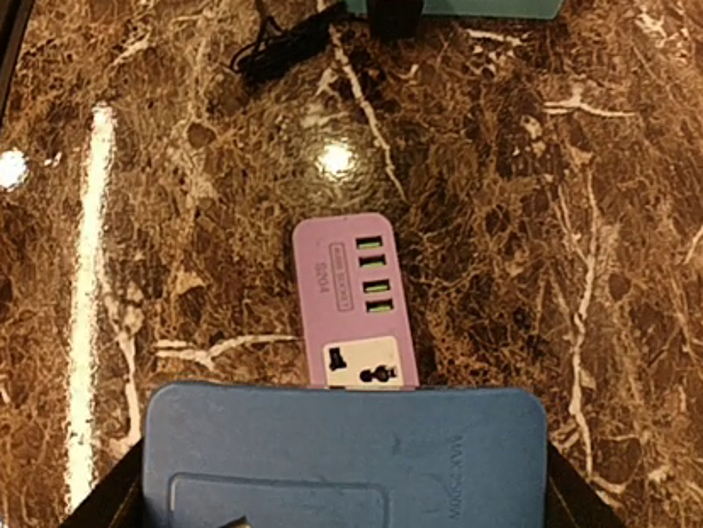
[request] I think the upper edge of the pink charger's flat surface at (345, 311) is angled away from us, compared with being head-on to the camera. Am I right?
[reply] Yes
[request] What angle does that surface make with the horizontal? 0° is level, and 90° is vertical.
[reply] 0 deg
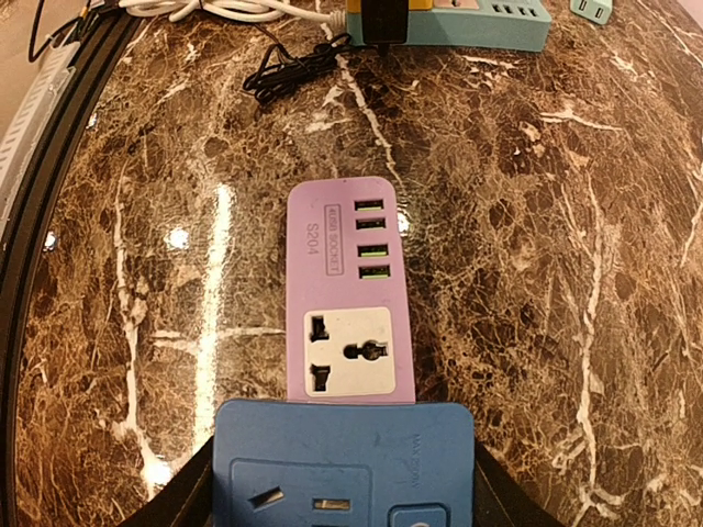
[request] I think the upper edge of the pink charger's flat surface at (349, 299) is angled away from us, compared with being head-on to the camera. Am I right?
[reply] Yes
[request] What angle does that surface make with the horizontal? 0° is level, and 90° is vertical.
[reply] 1 deg
